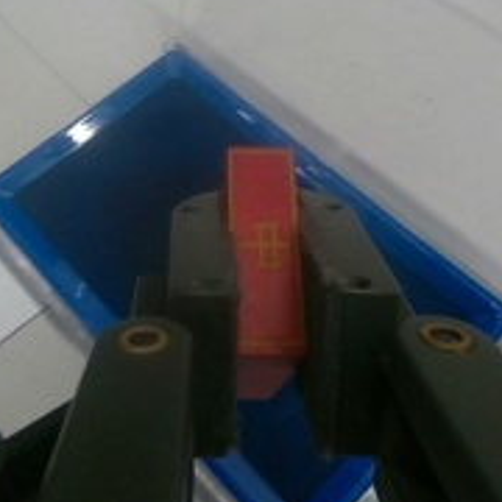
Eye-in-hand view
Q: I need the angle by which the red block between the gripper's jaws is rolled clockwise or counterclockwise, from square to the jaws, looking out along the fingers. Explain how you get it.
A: Ends: upper <260, 147>; lower <275, 397>
Axis, lower to upper (right, down, forward): x=-0.04, y=-0.93, z=0.38
Fingers: x=-0.08, y=-0.37, z=0.92
Result: 1 degree counterclockwise
